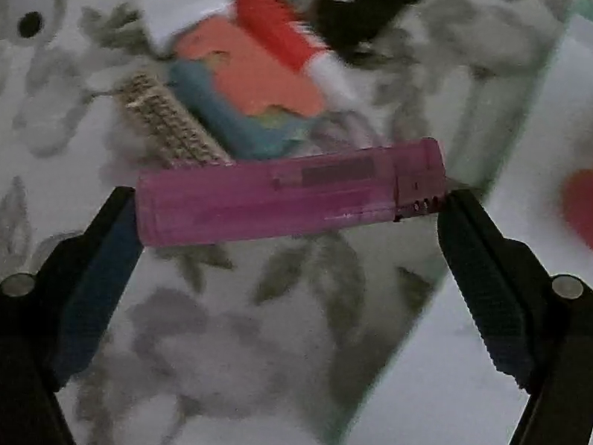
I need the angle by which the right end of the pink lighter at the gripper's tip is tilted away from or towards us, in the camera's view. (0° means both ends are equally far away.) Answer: 0°
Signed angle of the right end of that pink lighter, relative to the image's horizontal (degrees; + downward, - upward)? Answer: -7
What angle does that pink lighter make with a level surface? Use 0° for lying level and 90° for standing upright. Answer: 2°
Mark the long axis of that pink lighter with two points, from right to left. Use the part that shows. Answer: (447, 173) and (136, 210)
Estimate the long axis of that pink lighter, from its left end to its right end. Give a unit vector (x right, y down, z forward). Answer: (0.99, -0.12, 0.00)
